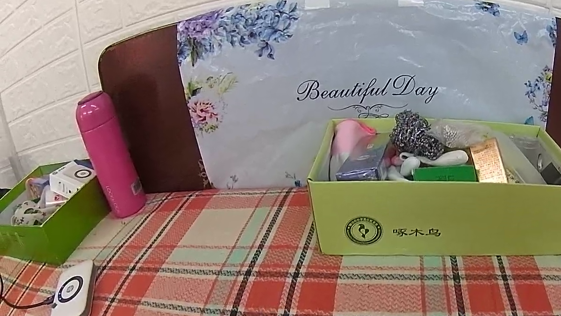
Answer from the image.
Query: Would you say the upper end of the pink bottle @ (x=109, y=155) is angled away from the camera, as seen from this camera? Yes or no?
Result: no
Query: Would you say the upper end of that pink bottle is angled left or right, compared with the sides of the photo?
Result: left
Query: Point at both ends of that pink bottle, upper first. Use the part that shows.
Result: (x=90, y=93) and (x=132, y=215)
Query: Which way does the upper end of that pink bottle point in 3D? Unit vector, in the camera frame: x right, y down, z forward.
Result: x=-0.14, y=-0.89, z=-0.43
